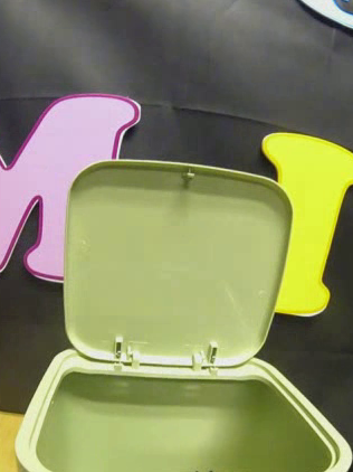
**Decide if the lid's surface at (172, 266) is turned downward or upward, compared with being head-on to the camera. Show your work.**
Normal (right, down, forward): [0.14, 0.12, -0.98]
Result: down

